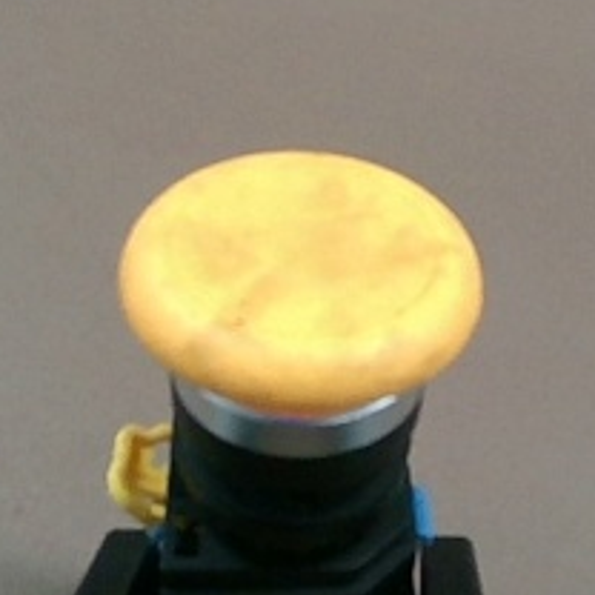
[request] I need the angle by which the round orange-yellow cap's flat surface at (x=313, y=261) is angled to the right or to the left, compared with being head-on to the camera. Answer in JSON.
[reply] {"direction": "right", "degrees": 1}
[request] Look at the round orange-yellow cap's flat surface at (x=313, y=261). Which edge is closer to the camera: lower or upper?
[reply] Lower
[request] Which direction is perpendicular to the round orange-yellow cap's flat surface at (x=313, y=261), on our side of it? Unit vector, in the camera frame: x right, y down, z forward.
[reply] x=0.00, y=-0.72, z=-0.69
